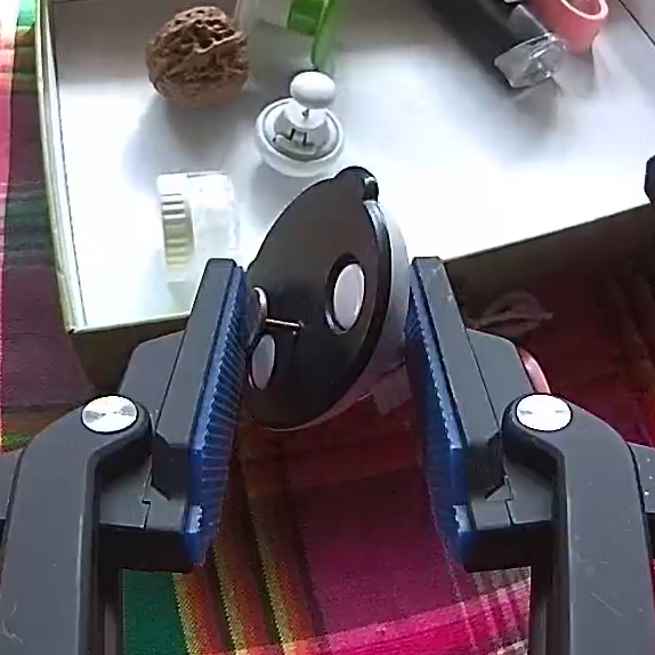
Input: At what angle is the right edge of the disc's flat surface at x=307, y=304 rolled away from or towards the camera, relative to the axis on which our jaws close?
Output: 47 deg towards.
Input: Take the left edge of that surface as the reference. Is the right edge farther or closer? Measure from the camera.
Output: Closer.
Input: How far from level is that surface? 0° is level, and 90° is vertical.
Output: 56 deg.
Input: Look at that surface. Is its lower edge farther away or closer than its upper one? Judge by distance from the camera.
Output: Closer.
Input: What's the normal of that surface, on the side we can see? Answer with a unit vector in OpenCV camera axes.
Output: [-0.72, -0.12, -0.68]
